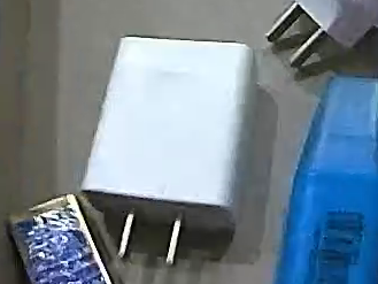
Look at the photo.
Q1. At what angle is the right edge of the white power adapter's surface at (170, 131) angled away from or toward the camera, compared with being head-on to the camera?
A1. 9° toward

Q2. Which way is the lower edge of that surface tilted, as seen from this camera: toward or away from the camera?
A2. Toward

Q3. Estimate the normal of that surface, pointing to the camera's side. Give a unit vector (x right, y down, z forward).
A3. x=-0.12, y=-0.41, z=-0.91

